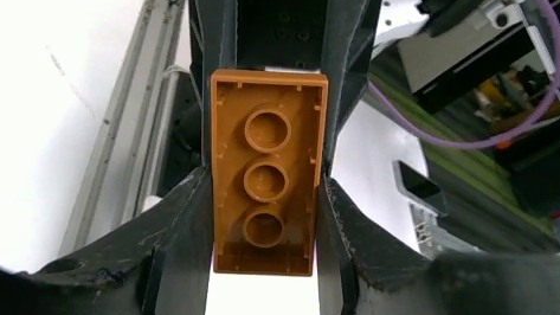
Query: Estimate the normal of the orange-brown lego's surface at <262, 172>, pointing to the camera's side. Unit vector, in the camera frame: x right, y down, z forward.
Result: x=0.02, y=0.35, z=-0.94
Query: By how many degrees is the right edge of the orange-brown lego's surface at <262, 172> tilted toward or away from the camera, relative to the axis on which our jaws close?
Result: 2 deg away from the camera
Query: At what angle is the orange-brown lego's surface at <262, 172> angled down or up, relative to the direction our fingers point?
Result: 33 deg up
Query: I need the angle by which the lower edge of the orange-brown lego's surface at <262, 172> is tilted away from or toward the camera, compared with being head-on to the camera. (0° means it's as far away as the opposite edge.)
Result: 22 deg away from the camera
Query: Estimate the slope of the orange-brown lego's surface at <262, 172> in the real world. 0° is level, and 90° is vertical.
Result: 66 deg
